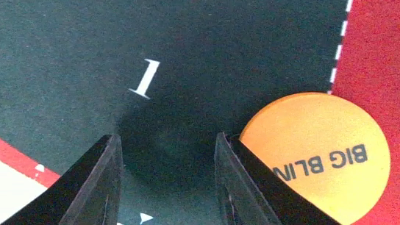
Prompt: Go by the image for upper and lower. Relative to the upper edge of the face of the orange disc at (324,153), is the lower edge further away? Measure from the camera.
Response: Yes

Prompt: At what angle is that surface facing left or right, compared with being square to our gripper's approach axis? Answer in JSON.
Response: {"direction": "left", "degrees": 4}

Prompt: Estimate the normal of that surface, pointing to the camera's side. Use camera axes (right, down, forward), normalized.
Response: x=0.05, y=0.24, z=-0.97

